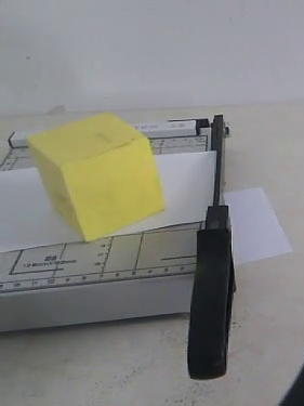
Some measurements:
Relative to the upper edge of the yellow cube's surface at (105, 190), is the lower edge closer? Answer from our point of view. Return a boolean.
False
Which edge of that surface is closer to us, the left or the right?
Left
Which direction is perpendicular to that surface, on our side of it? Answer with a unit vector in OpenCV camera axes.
[0.44, 0.41, -0.80]
